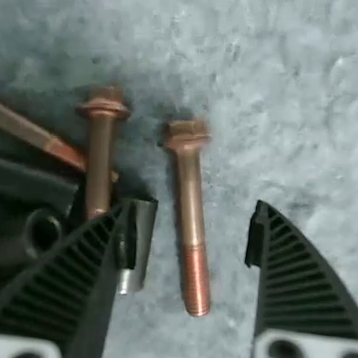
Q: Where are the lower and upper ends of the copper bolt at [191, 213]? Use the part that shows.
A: [198, 316] and [184, 120]
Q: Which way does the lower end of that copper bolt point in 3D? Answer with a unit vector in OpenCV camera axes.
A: [0.07, 0.99, 0.08]
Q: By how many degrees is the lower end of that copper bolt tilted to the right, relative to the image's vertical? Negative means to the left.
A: 4
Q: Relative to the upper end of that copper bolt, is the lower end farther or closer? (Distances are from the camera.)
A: farther
